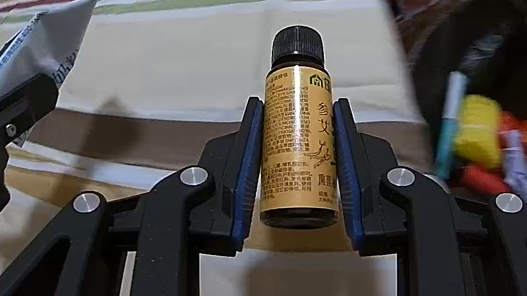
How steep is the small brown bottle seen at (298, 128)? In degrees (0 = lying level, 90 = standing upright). 0°.
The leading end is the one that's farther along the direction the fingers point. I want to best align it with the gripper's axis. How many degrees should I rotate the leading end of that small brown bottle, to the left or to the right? Turn it 1° right.
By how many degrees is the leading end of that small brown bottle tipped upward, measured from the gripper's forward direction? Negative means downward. 31
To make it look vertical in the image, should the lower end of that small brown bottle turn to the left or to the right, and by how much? Turn it 1° left.
